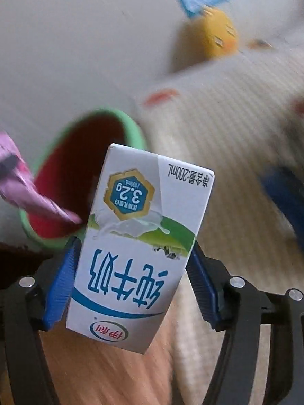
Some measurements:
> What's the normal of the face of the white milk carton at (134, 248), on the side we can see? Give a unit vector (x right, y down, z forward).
[-0.04, 0.07, -1.00]
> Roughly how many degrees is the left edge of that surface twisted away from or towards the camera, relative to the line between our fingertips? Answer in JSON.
{"direction": "away", "degrees": 7}
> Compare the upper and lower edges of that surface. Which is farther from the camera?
Lower
